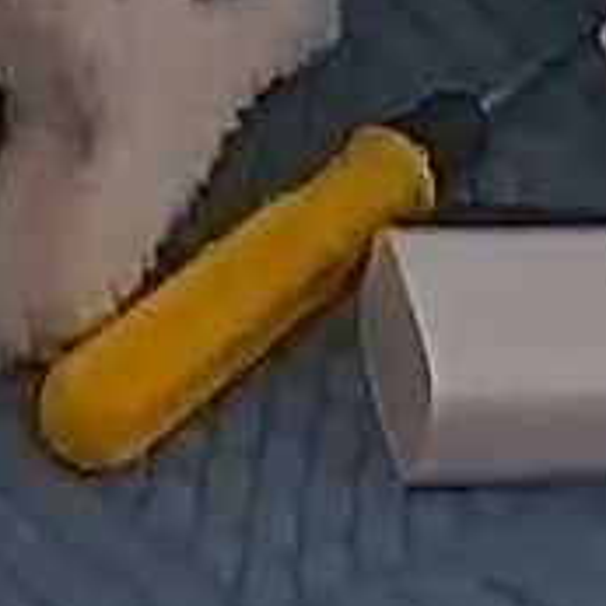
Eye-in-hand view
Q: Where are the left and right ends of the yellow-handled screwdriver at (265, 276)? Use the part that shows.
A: (47, 449) and (483, 101)
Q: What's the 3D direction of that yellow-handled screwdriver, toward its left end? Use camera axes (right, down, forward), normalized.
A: x=-0.59, y=0.49, z=-0.64
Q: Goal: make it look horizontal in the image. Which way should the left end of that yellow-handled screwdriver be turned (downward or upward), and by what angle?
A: Turn it 39 deg up.
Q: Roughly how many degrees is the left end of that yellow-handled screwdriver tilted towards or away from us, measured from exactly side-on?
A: 40 deg towards.
